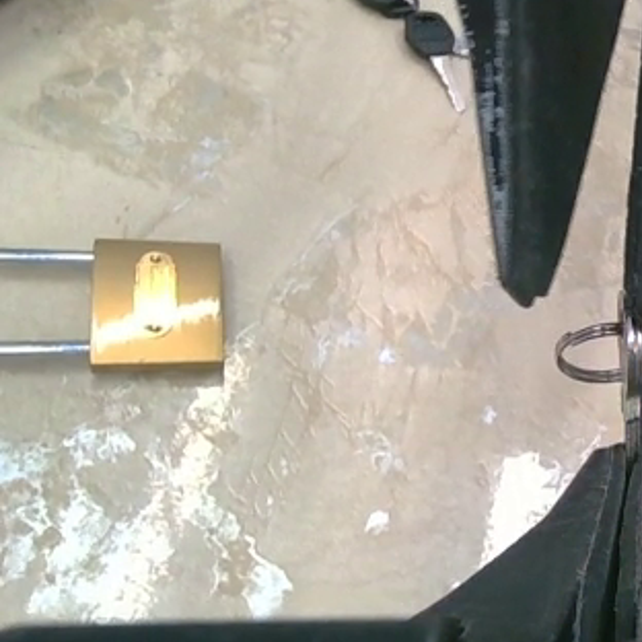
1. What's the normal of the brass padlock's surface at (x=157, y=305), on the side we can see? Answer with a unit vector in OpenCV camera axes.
[0.09, -0.45, -0.89]
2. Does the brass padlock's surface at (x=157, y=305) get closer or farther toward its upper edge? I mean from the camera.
farther
